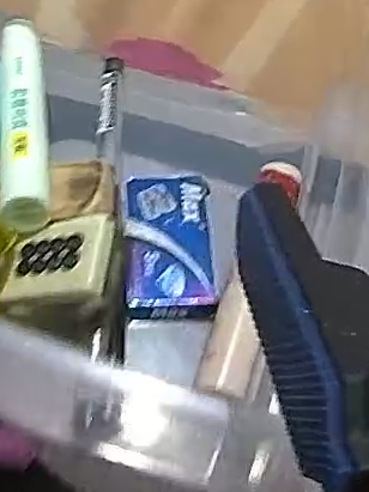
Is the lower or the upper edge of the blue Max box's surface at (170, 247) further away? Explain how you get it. Normal (right, down, forward): (0.16, -0.47, -0.87)
Result: The upper edge.
